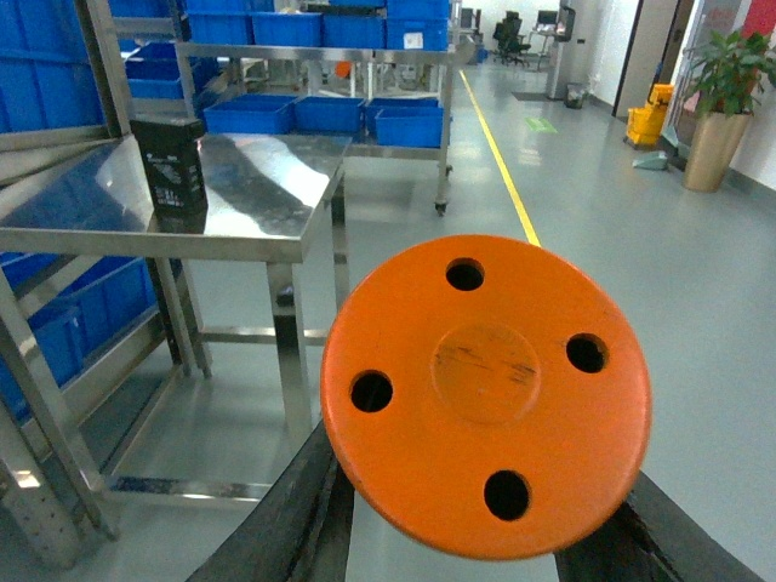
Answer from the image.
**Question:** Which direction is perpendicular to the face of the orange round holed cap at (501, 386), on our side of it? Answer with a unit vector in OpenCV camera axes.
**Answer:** x=-0.06, y=-0.17, z=-0.98

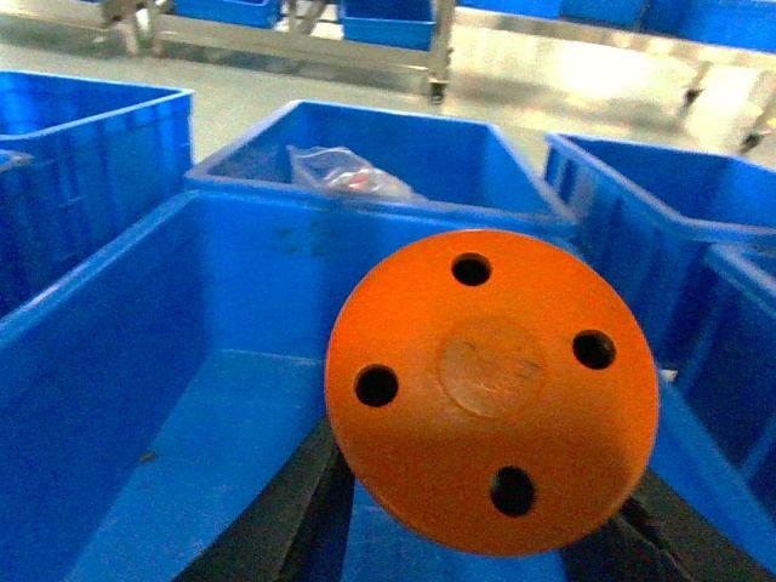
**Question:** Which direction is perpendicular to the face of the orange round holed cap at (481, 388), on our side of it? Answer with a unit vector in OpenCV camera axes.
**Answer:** x=-0.12, y=-0.05, z=-0.99

